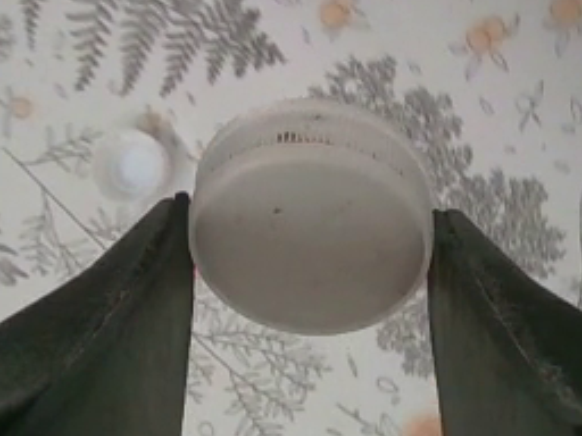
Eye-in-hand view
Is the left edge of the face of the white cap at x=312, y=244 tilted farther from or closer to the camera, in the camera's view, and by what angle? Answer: Farther by 3 degrees.
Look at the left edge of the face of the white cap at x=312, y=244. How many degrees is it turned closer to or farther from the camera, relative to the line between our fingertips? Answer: Farther by 2 degrees.
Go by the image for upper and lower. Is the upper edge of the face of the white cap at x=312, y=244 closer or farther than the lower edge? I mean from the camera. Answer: Closer.
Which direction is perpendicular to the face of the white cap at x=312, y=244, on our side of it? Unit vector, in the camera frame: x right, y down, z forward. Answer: (-0.06, 0.58, -0.81)
